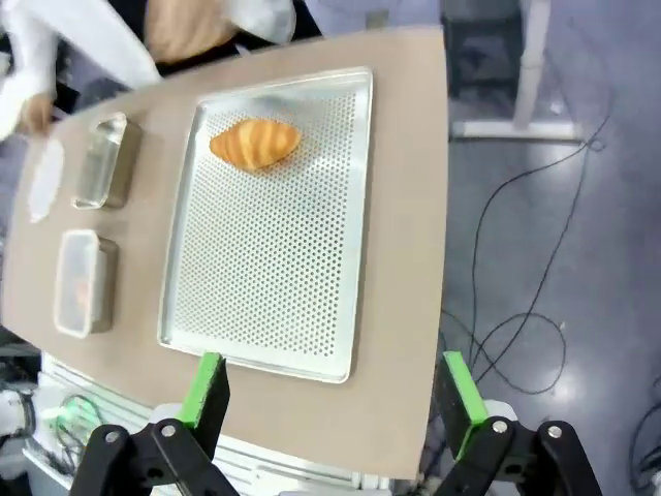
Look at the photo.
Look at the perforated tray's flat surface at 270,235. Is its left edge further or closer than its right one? further
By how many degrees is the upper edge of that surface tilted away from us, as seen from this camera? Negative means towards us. 13
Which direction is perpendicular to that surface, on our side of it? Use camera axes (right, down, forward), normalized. x=-0.35, y=-0.17, z=-0.92
